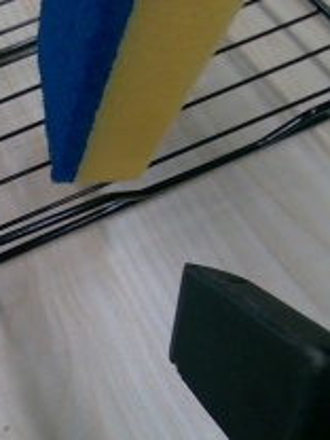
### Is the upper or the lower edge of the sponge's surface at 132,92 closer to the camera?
The upper edge.

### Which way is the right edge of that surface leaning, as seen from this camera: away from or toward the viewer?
Away from the viewer.

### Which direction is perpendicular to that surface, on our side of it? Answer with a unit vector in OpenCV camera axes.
(0.18, 0.88, -0.45)

